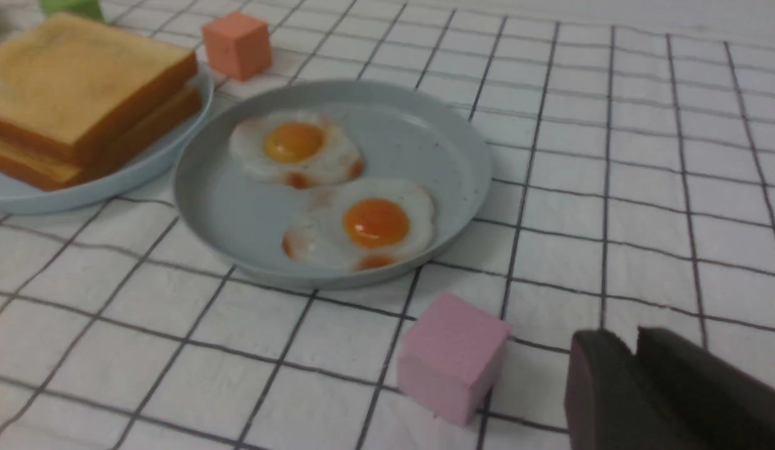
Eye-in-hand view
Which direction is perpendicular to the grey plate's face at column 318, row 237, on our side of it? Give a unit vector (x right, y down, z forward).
(-0.04, -0.67, -0.74)
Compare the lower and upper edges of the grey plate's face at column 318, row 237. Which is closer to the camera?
the lower edge
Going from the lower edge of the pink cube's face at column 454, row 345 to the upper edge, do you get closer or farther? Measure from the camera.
farther
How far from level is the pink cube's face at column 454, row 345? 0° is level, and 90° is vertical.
3°
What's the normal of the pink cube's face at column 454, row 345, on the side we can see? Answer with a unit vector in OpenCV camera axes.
(0.00, -0.68, -0.73)
